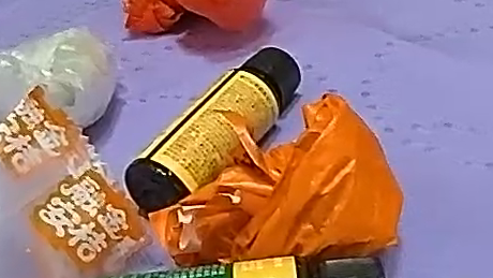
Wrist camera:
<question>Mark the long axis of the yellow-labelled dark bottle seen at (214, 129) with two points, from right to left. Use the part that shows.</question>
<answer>(294, 60) and (135, 201)</answer>
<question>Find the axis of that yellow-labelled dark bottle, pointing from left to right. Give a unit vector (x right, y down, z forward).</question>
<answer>(0.56, -0.53, 0.64)</answer>
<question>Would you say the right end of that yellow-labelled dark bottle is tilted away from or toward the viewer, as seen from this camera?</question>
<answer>Away from the viewer</answer>
